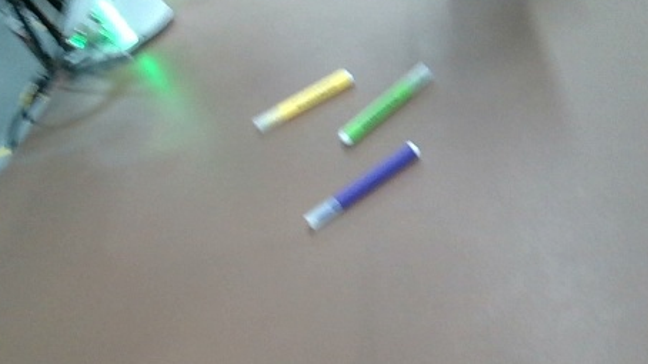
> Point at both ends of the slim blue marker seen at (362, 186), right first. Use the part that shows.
(417, 147) and (308, 224)
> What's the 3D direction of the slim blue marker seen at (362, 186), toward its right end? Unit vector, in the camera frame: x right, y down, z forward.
[0.82, -0.56, 0.12]
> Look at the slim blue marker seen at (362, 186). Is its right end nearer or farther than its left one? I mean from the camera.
Farther.
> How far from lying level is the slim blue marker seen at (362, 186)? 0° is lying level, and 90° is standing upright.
2 degrees.
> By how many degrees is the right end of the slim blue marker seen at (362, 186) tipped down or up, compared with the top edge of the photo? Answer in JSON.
{"direction": "up", "degrees": 35}
